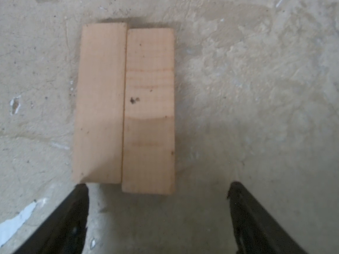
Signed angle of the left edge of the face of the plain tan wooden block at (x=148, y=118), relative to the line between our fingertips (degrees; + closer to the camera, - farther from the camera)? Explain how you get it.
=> Normal (right, down, forward): [-0.01, 0.04, -1.00]
Line between the fingertips: [1.00, -0.01, 0.07]
Result: -5
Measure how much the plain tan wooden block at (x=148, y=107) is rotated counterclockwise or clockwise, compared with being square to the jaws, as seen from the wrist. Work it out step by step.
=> Ends: upper (x=150, y=27); lower (x=146, y=194)
Axis, lower to upper (right, down, forward): [0.01, -1.00, -0.04]
Fingers: [-0.06, -0.63, 0.78]
Result: CW by 1°
